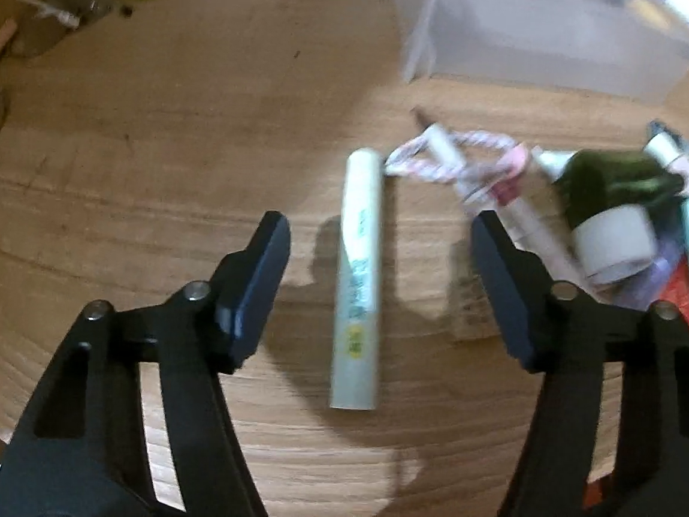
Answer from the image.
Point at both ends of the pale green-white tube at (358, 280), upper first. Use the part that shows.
(365, 148) and (353, 410)
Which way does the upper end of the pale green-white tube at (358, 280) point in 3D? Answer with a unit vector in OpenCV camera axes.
(0.07, -0.94, 0.32)
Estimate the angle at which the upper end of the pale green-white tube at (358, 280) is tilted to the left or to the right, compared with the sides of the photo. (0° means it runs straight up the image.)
3 degrees right
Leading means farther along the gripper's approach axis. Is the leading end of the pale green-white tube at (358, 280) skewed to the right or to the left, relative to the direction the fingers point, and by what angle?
2 degrees right
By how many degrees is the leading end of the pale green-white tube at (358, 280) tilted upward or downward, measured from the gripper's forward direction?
35 degrees up
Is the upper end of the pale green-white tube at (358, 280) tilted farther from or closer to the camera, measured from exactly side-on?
farther
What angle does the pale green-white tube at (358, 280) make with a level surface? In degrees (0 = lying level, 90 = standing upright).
3 degrees
